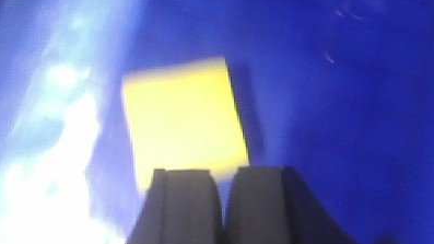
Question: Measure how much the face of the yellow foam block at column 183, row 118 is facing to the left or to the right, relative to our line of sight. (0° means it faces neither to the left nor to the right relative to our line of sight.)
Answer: to the right by 1°

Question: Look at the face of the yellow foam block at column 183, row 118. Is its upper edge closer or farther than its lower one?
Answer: farther

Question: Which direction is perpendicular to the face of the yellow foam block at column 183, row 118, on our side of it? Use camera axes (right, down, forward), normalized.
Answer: (0.07, -0.21, -0.97)

